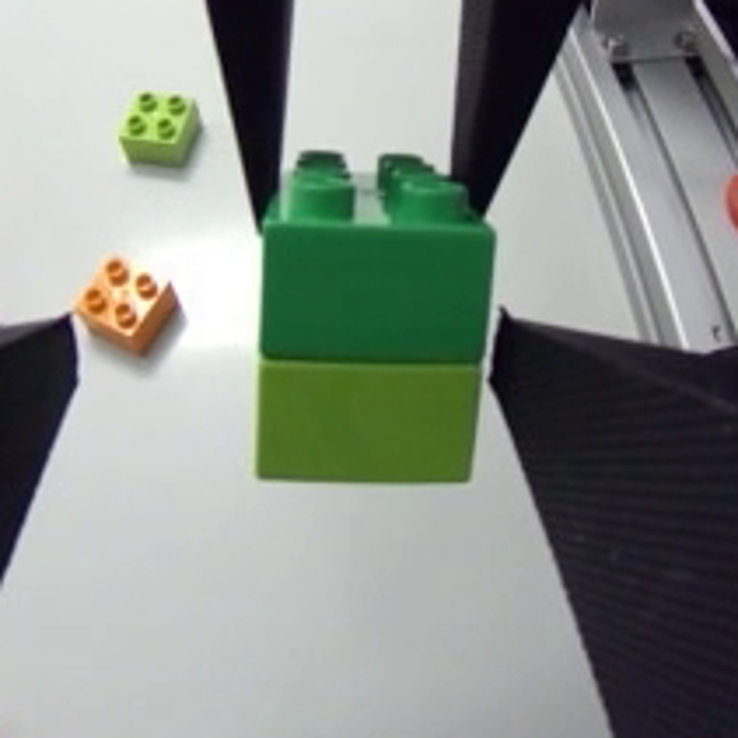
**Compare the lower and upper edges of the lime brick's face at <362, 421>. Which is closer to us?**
the upper edge

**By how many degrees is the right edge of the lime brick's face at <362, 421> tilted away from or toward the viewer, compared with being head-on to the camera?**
2 degrees away from the viewer

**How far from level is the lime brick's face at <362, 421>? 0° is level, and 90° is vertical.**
48 degrees

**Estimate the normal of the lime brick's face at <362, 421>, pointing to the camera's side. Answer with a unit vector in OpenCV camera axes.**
x=0.05, y=0.40, z=-0.92

